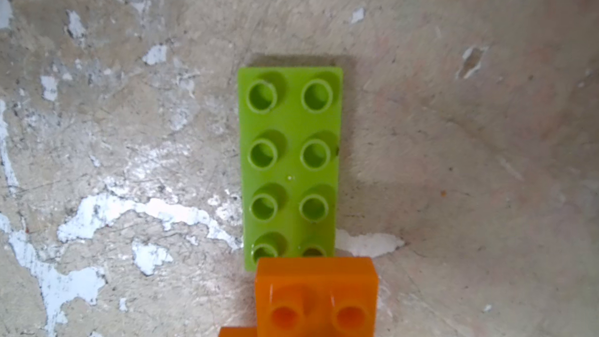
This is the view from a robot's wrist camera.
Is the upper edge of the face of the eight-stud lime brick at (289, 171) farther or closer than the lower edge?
Closer.

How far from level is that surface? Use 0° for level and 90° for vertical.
3 degrees.

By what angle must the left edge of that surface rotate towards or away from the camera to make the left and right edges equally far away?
0 degrees.

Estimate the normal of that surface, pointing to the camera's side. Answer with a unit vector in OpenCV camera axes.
x=0.03, y=0.20, z=-0.98

